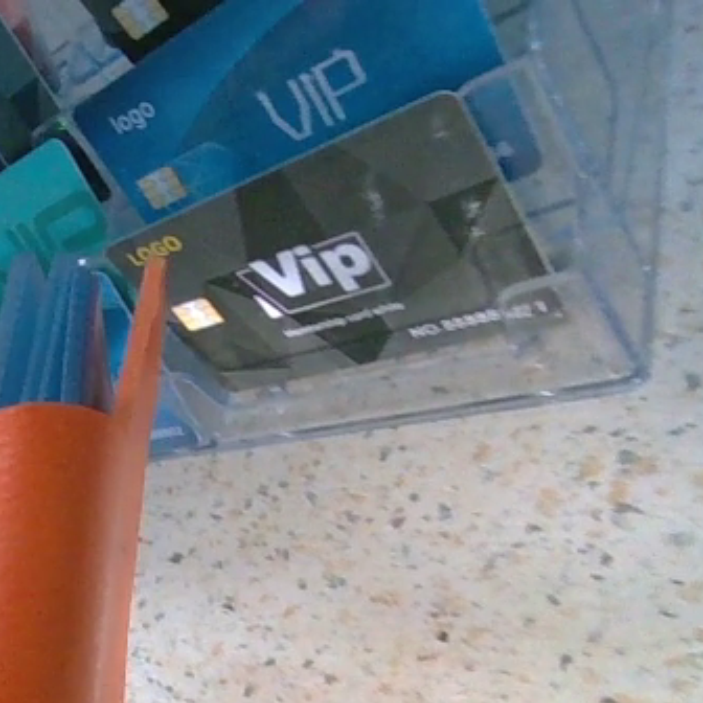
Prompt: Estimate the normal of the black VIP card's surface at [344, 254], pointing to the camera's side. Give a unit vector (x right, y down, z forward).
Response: x=-0.24, y=0.72, z=-0.66

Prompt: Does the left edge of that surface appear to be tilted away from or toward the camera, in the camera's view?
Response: away

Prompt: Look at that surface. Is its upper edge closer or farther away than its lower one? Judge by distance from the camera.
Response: closer

